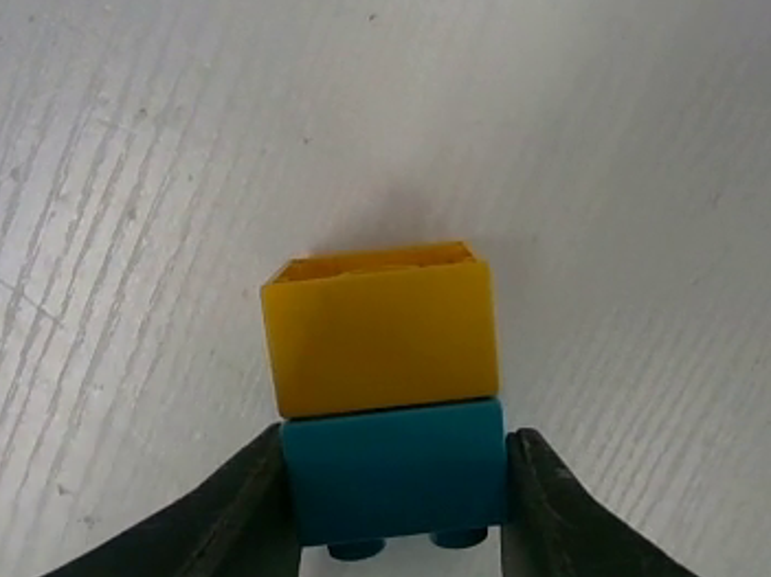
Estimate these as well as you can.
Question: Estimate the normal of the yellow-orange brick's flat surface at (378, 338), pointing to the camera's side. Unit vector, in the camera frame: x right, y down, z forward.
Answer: x=0.02, y=0.25, z=-0.97

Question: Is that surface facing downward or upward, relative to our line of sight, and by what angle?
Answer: 18° down

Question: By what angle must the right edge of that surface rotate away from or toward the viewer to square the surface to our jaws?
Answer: turn it 4° toward the viewer

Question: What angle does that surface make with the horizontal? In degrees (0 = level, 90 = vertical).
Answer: 7°

